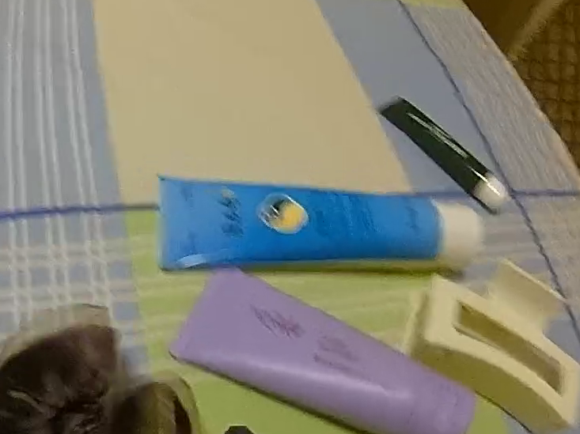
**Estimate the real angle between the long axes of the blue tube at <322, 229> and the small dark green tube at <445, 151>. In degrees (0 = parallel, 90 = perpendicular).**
51 degrees

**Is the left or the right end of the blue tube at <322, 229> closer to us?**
The left end

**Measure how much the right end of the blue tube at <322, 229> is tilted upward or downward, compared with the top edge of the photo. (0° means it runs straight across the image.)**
Downward by 2 degrees

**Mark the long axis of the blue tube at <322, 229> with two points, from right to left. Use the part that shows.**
<484, 238> and <157, 224>

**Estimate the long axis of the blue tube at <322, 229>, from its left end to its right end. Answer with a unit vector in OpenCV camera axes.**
x=0.98, y=0.03, z=0.18

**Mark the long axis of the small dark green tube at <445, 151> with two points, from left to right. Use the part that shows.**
<386, 98> and <501, 206>

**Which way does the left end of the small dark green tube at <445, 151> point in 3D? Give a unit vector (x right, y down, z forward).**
x=-0.67, y=-0.67, z=0.31

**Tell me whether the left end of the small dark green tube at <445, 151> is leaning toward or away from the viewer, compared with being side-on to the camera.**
Away from the viewer

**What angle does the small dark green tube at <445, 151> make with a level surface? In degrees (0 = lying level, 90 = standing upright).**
5 degrees

